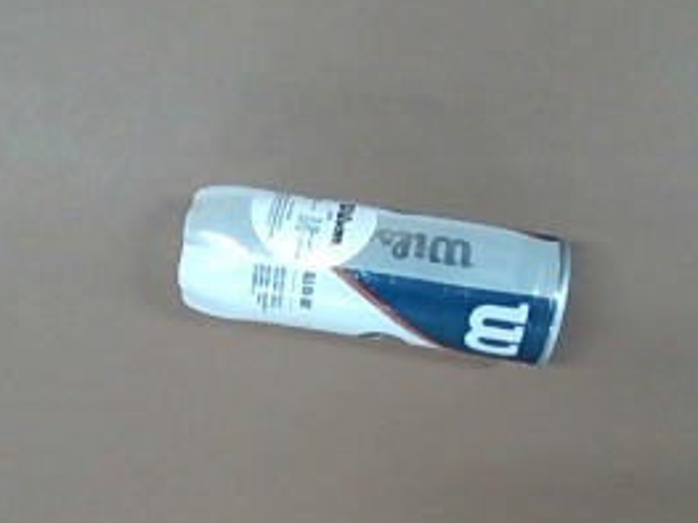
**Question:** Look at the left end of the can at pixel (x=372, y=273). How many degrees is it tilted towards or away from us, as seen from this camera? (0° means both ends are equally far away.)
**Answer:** 0°

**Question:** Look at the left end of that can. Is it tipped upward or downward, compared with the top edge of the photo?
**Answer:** Up

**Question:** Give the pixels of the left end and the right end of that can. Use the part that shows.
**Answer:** (x=182, y=244) and (x=564, y=304)

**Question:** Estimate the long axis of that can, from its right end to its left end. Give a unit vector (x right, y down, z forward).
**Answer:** [-0.99, -0.16, 0.03]

